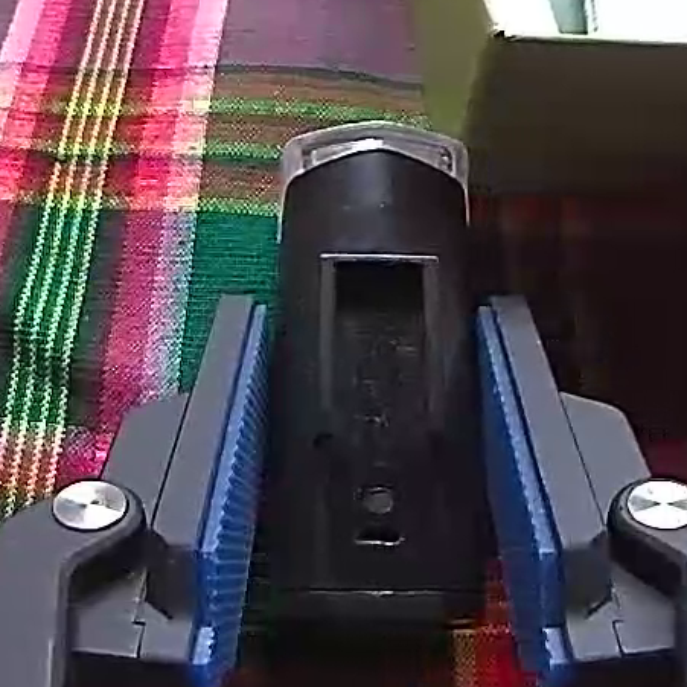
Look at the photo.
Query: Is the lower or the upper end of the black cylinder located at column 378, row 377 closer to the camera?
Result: the lower end
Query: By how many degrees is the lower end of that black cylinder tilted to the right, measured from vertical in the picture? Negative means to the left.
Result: 0
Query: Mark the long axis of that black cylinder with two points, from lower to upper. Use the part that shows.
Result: column 378, row 630 and column 378, row 122
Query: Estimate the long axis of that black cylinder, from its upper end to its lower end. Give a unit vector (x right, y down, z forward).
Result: [-0.02, 0.94, -0.35]
